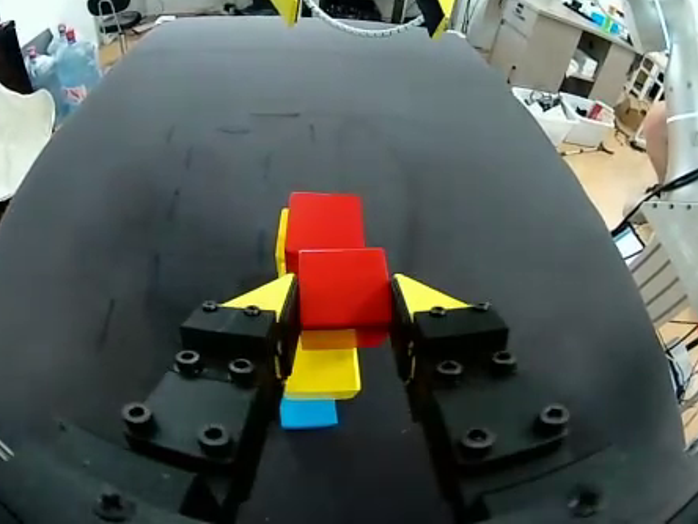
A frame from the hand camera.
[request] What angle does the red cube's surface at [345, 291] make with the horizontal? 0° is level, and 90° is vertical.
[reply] 6°
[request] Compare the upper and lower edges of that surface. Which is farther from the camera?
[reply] The upper edge
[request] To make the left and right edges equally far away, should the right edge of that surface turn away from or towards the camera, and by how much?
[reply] Turn it 5° towards the camera
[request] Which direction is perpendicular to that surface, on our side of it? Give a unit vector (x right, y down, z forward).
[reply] x=0.09, y=-0.42, z=-0.90
